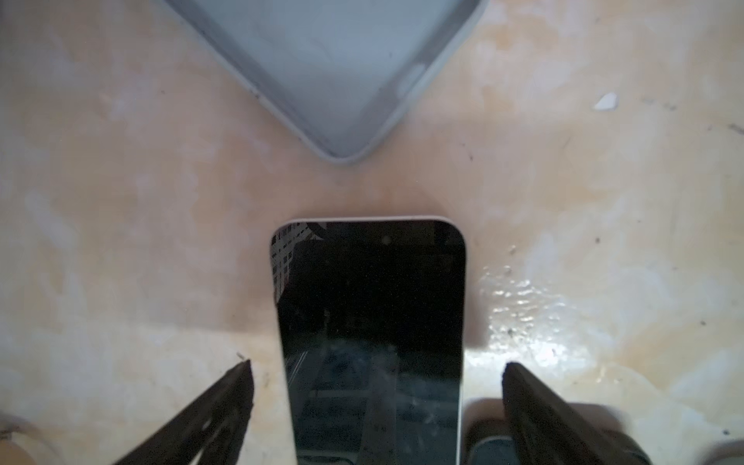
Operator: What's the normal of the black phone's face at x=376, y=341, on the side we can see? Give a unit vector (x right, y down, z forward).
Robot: [-0.09, 0.23, -0.97]
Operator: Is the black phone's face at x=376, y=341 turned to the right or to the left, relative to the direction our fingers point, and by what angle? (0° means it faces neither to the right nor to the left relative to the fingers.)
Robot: Left by 5°
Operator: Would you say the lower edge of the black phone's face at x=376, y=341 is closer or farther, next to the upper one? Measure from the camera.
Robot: Farther
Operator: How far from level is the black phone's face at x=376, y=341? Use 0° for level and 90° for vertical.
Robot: 1°
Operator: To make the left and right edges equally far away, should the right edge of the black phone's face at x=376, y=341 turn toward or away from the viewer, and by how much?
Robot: Turn it away from the viewer by 5°
